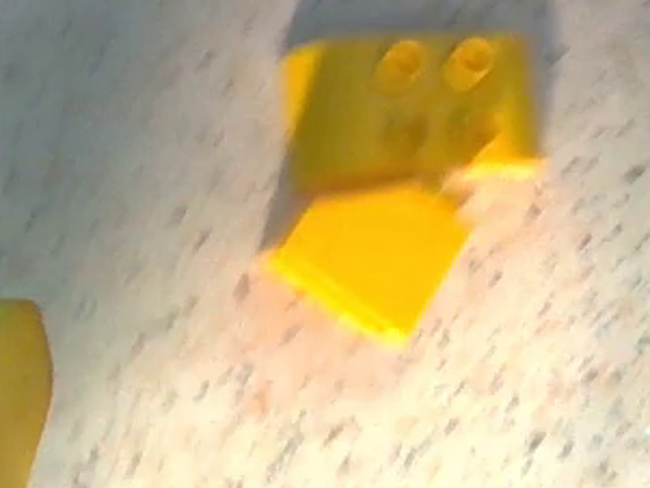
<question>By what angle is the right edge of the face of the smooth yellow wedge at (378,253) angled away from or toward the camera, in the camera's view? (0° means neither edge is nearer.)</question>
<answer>14° away</answer>
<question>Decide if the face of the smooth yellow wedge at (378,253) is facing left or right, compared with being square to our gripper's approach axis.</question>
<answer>Right</answer>
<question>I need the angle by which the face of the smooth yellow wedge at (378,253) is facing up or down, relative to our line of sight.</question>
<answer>1° up</answer>
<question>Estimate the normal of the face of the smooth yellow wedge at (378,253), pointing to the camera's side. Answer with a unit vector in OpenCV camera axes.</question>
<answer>x=0.18, y=-0.03, z=-0.98</answer>
